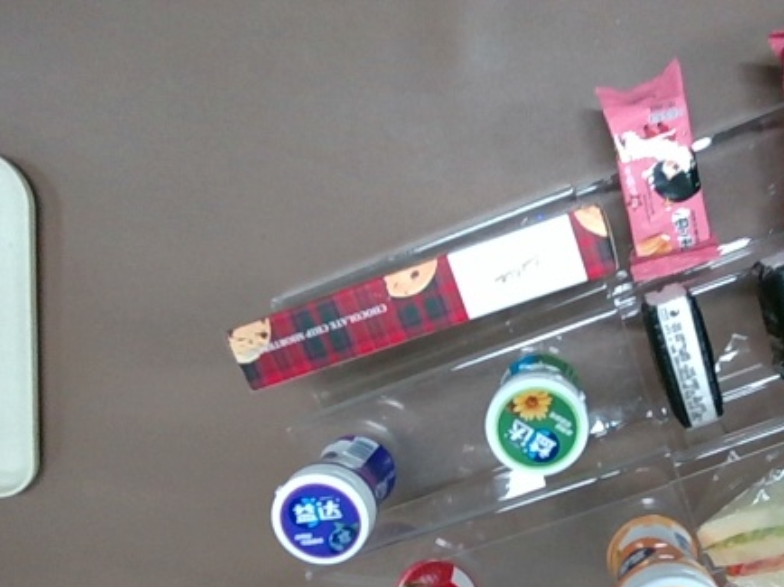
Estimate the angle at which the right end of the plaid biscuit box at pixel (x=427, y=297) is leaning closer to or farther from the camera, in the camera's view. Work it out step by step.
Ends: right (x=610, y=233); left (x=237, y=365)
Axis, left to right (right, down, forward): (0.91, -0.34, -0.24)
Result: 12° closer to the camera

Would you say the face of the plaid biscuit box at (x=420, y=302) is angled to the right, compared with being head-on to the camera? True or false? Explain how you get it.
Normal (right, down, forward): (-0.21, 0.11, -0.97)
Result: false

